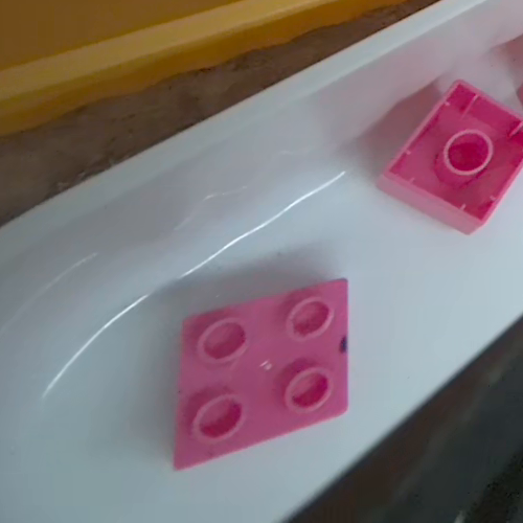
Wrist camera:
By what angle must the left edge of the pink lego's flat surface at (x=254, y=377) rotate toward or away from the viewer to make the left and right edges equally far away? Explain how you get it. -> Normal (right, down, forward): x=-0.02, y=-0.17, z=-0.98
Result: Turn it toward the viewer by 1 degree
